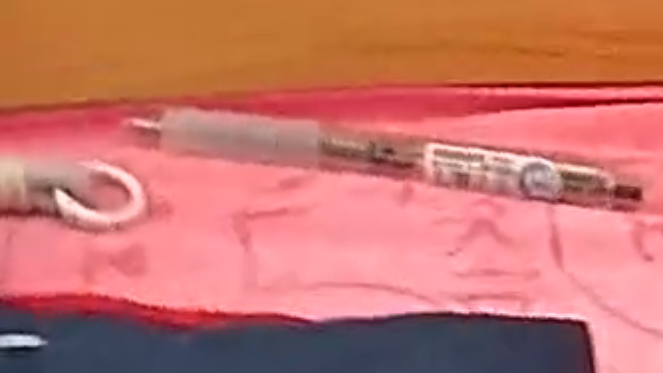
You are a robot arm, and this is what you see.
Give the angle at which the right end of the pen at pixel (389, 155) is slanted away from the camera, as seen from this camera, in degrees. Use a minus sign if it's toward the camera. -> -14
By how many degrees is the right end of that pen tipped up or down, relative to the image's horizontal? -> 8° down
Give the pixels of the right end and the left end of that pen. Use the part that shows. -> (644, 194) and (129, 124)
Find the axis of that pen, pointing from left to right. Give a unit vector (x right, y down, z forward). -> [0.96, 0.11, -0.27]
